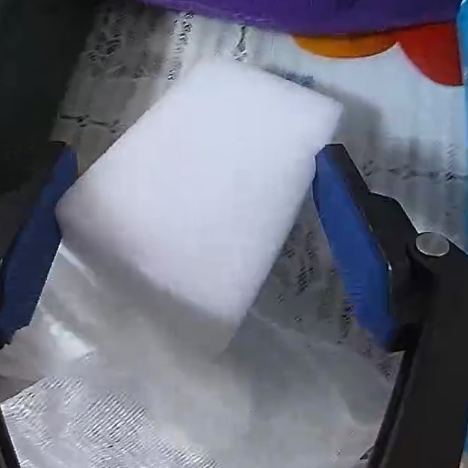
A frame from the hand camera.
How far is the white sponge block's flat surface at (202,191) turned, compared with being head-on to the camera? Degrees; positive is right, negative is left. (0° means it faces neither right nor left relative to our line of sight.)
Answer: 5
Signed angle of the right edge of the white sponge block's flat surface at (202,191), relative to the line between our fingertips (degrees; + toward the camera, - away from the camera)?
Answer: -4
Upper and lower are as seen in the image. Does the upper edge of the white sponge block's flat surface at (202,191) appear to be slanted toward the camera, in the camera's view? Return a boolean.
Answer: False
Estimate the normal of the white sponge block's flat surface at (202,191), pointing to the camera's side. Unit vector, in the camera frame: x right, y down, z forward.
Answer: x=0.13, y=-0.48, z=-0.87
